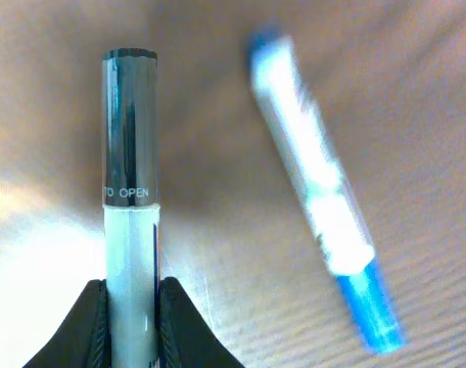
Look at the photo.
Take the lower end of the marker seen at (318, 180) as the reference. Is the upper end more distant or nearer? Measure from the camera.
nearer
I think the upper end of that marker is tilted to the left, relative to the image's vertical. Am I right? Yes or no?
yes
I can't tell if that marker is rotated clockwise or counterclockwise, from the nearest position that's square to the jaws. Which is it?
counterclockwise
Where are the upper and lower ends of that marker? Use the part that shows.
(255, 34) and (391, 352)
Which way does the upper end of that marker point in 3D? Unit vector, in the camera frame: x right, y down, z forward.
(-0.38, -0.92, -0.09)
